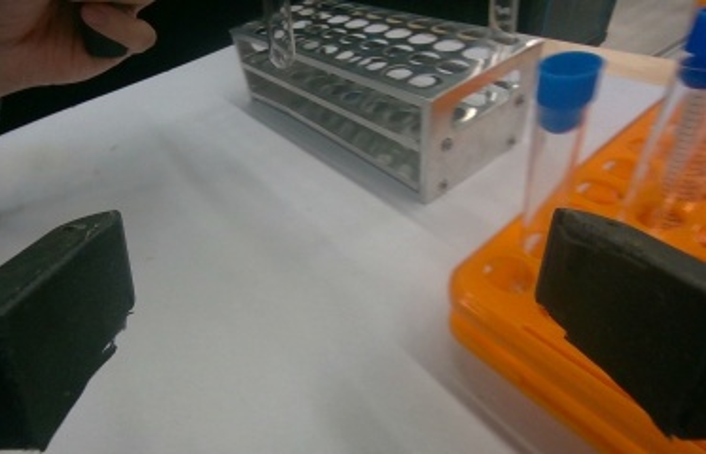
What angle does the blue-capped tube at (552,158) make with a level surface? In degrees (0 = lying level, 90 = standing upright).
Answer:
80°.
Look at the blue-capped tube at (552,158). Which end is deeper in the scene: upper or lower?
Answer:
Lower.
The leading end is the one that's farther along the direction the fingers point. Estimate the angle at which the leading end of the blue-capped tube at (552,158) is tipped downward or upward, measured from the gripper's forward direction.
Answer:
58° down.
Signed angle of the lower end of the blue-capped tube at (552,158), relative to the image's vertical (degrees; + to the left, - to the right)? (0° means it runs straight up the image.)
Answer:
13
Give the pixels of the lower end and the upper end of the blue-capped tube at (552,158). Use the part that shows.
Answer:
(530,253) and (576,52)
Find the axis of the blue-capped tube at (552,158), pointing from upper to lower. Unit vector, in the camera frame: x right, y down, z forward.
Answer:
[0.19, 0.62, 0.77]
